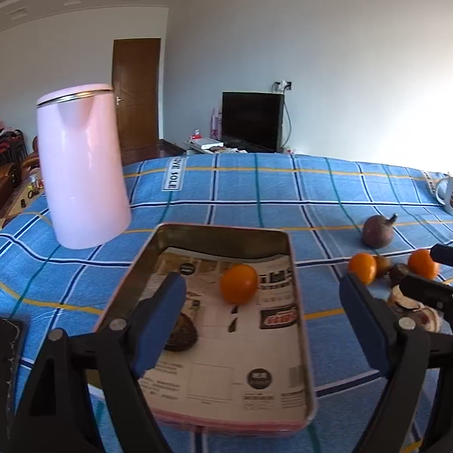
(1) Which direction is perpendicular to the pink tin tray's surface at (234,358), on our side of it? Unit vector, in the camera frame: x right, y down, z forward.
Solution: x=-0.03, y=-0.85, z=-0.53
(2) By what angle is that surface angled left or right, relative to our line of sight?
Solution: Left by 2 degrees.
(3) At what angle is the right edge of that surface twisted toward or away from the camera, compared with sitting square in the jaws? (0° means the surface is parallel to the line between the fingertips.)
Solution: Away by 2 degrees.
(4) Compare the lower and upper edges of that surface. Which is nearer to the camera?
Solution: Lower.
